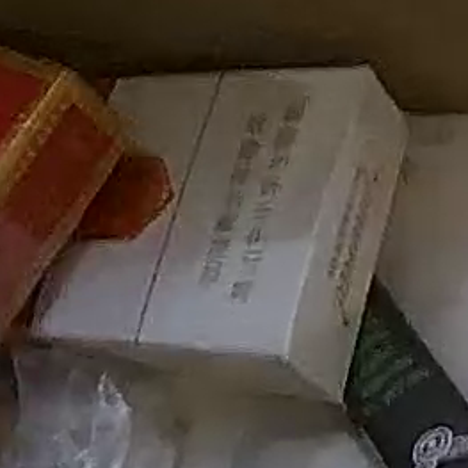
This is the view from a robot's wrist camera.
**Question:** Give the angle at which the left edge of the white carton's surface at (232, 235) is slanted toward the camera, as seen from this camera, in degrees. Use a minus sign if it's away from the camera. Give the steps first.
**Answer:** Normal (right, down, forward): [-0.39, -0.44, -0.81]
Result: -26

